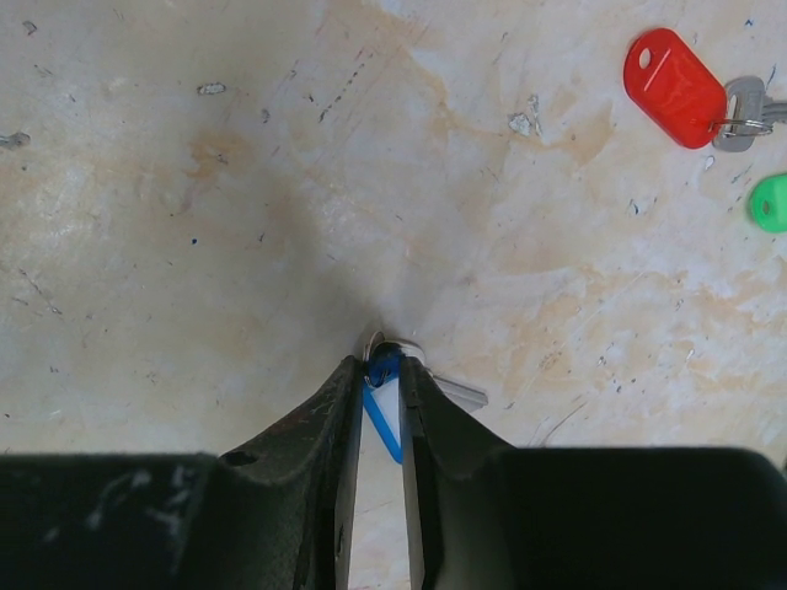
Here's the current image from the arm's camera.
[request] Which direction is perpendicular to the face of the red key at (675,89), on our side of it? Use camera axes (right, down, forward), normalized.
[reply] (0.31, 0.36, -0.88)
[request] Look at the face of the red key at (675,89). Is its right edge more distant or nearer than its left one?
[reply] More distant
